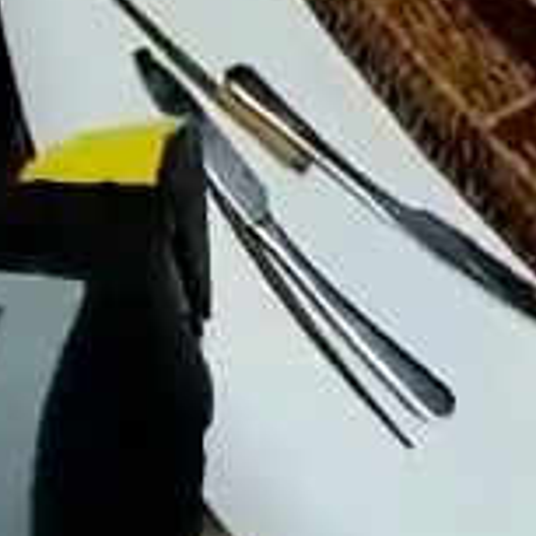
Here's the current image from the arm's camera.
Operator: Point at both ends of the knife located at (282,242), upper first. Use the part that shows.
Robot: (146,45) and (445,416)
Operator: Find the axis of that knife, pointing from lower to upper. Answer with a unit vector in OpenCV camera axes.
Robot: (-0.56, -0.75, 0.35)
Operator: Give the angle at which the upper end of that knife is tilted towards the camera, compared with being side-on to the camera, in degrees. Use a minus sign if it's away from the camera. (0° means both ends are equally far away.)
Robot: -24
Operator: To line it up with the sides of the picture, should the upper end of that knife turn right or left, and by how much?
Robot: Turn it right by 39 degrees.
